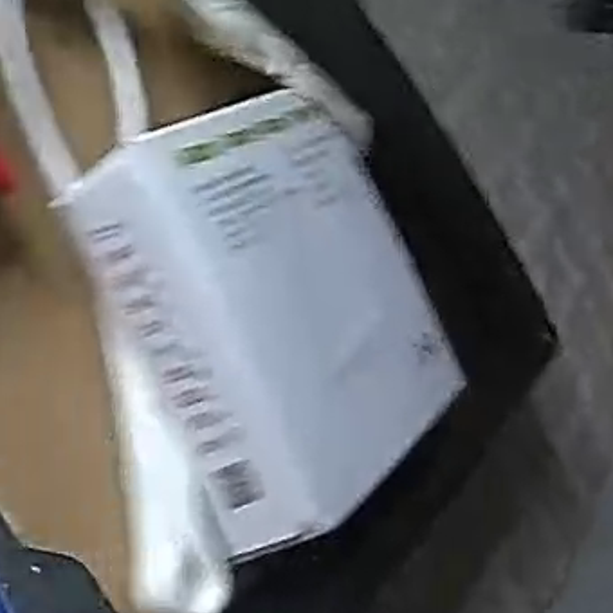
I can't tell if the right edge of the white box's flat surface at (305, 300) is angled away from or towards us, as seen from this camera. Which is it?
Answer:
Away.
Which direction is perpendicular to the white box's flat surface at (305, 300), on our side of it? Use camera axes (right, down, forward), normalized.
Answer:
(0.76, -0.38, -0.53)
